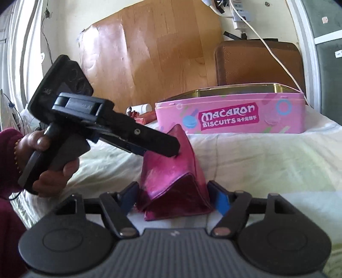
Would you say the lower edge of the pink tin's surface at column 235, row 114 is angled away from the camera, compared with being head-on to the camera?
yes
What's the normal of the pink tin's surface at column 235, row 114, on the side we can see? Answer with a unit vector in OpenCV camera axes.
[-0.43, 0.39, -0.81]
